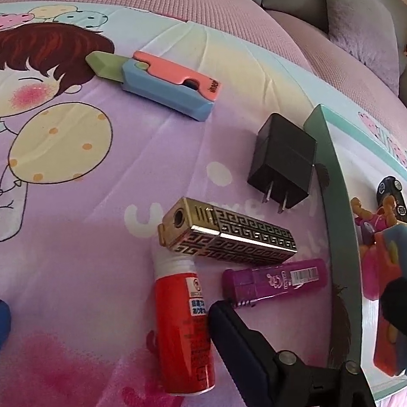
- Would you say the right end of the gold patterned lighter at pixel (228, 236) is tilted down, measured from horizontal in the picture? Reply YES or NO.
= YES
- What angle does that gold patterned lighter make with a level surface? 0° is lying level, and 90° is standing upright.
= 14 deg
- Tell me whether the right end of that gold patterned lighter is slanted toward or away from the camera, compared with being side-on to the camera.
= away
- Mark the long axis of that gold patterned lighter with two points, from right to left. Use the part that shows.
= (296, 253) and (159, 220)
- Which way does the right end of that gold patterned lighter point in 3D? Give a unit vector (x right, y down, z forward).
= [0.79, 0.22, 0.57]
